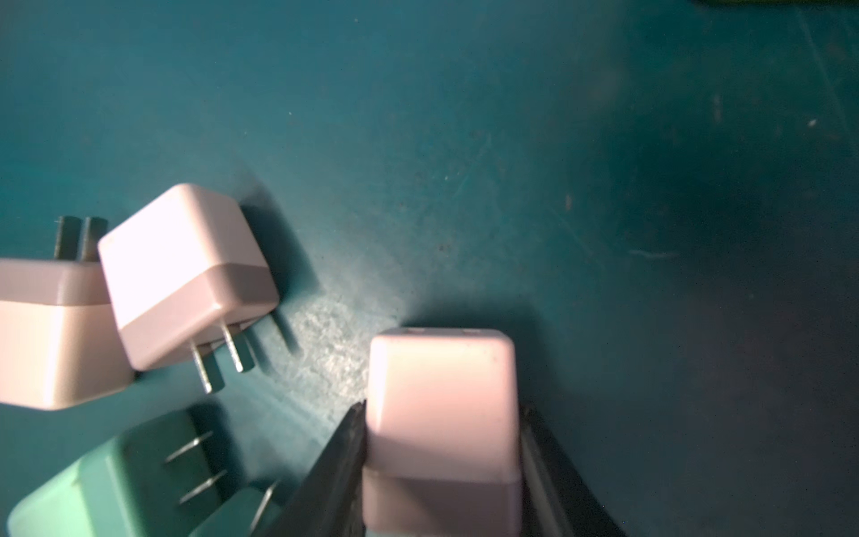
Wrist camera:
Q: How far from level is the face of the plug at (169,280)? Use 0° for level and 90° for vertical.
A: 3°
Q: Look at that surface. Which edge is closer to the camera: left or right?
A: Right
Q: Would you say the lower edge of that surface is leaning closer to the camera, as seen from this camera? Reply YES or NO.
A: YES
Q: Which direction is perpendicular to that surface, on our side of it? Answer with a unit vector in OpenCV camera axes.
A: x=-0.11, y=-0.13, z=-0.99
